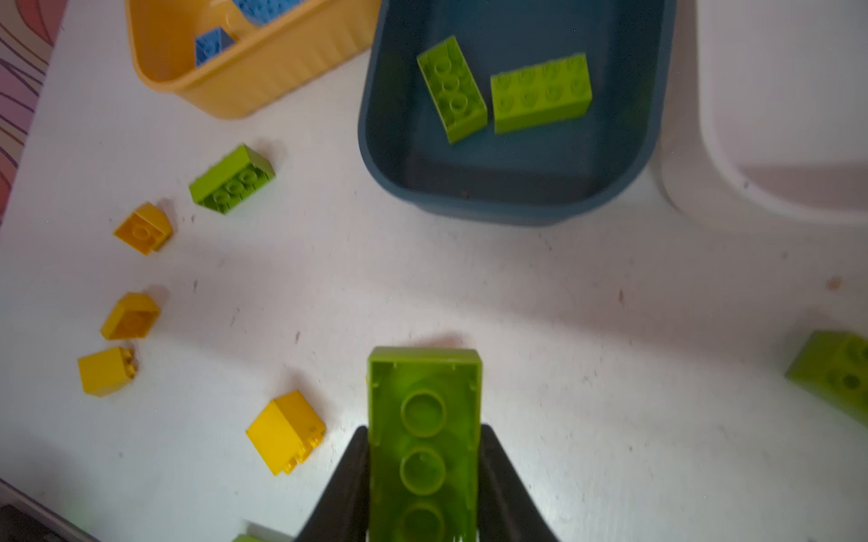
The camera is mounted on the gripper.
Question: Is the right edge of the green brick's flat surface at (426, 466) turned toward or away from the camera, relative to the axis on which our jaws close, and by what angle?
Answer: away by 1°

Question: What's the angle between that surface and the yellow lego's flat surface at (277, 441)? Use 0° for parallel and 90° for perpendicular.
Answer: 16°

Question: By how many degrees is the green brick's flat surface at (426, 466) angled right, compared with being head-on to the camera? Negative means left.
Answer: 3

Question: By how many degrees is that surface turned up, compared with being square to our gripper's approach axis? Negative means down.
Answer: 31

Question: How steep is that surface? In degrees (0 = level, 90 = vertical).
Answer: 16°

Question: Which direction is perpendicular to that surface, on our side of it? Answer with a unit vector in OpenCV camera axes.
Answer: [0.08, -0.08, -0.99]

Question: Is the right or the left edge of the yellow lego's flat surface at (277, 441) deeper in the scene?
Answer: left

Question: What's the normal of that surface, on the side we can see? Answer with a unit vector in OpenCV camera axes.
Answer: [-0.19, -0.12, -0.97]

